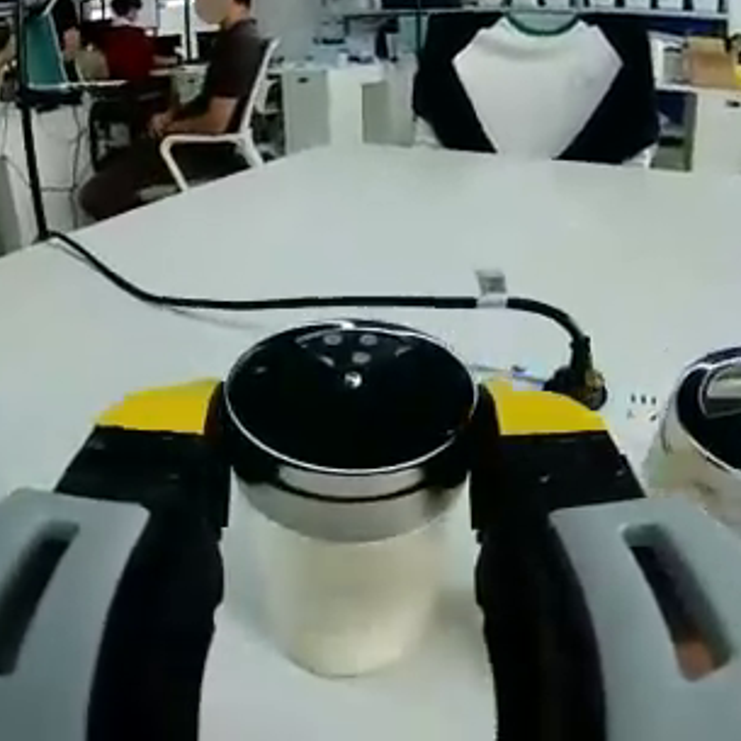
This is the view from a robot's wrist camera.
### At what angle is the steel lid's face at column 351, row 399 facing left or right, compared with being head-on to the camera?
Left by 1 degree.

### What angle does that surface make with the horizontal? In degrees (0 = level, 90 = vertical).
4 degrees.

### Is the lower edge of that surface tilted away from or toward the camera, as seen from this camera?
Toward.

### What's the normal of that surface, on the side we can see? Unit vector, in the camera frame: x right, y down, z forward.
[0.00, -0.76, -0.65]

